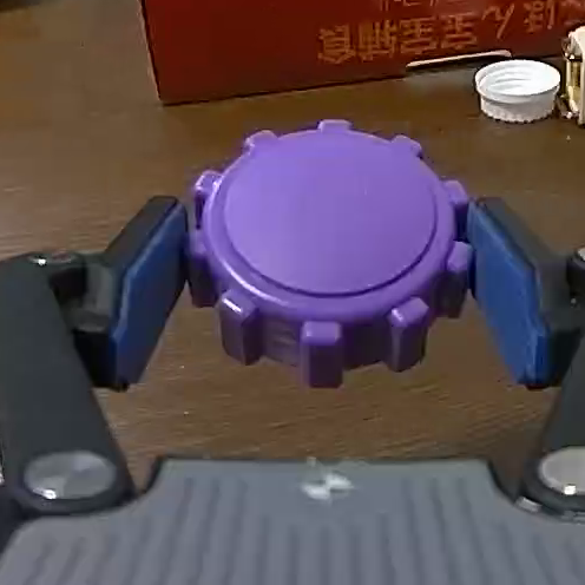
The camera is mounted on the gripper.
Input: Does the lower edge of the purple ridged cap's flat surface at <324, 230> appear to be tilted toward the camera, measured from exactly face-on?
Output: Yes.
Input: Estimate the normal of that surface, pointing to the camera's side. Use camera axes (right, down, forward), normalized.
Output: [-0.01, -0.55, -0.83]
